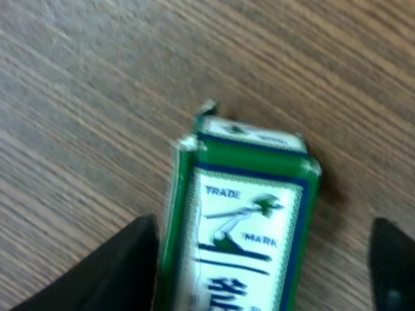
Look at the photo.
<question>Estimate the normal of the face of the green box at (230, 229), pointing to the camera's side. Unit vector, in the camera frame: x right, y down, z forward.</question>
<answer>[-0.07, 0.25, -0.97]</answer>
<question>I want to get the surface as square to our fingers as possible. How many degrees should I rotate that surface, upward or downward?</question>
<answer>turn it 19° down</answer>
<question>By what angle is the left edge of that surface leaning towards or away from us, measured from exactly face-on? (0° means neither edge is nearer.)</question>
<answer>1° away</answer>
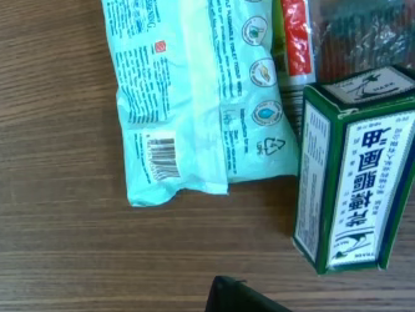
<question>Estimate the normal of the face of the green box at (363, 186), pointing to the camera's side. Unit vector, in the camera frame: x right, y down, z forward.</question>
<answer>[0.27, 0.59, -0.76]</answer>
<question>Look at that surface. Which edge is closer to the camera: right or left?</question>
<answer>left</answer>
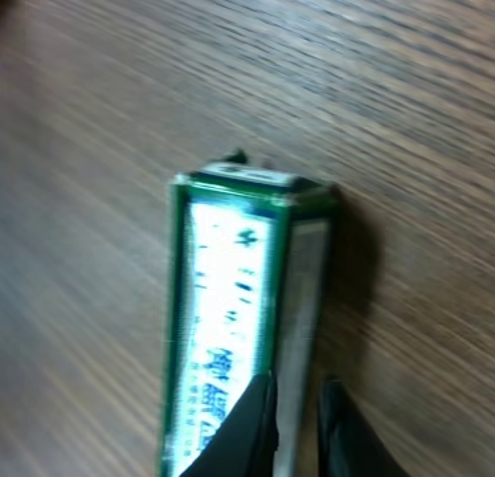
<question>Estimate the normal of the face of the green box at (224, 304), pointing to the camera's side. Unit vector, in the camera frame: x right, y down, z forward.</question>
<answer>[-0.56, 0.18, -0.81]</answer>
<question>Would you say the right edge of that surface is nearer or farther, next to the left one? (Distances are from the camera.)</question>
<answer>nearer</answer>
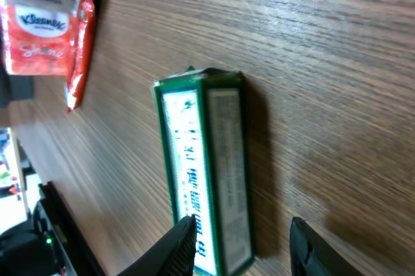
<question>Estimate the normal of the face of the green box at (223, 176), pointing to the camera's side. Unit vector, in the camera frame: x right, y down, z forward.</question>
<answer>[0.62, 0.06, -0.78]</answer>
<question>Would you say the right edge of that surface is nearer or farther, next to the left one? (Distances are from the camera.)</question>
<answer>farther</answer>
